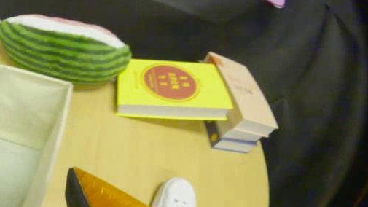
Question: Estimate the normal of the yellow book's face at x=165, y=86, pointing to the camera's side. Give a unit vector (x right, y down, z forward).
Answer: [0.26, -0.68, -0.69]

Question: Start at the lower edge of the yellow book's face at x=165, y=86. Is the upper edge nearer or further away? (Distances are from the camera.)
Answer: further away

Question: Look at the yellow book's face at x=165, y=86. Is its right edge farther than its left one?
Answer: yes

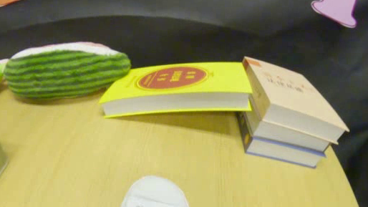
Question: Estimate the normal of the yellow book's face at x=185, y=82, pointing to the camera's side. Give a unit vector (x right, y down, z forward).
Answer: [-0.11, -0.86, -0.50]

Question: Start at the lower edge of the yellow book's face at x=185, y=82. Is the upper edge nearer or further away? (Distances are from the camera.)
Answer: further away

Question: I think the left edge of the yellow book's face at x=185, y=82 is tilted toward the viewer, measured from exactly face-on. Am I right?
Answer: no

